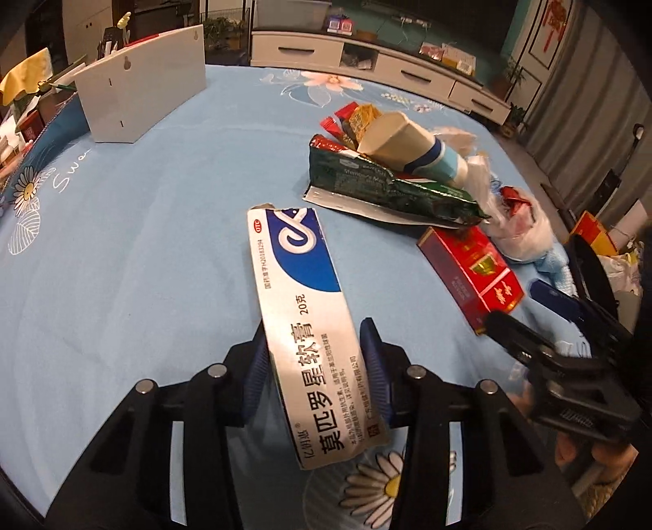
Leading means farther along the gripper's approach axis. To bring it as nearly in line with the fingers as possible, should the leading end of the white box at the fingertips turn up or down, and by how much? Turn it down by 46 deg.
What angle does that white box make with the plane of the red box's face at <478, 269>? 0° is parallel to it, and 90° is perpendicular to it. 1 deg.
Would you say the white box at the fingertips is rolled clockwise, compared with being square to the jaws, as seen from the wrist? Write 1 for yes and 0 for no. 0
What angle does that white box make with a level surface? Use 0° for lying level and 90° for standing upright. 0 deg.
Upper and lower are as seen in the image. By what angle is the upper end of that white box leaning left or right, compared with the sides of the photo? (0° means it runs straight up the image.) Left by 15 deg.
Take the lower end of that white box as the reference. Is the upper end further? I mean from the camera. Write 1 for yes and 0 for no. 1
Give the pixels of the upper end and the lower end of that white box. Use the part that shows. <277, 202> and <346, 460>
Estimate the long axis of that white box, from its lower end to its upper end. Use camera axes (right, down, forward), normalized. x=-0.27, y=-0.85, z=0.44
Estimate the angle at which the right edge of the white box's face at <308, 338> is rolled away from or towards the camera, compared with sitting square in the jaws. Away by 11 deg.
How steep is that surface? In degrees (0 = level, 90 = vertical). 4 deg.
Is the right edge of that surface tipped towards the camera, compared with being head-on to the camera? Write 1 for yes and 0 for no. 0
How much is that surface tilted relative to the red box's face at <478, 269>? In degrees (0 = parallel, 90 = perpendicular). 5 deg.
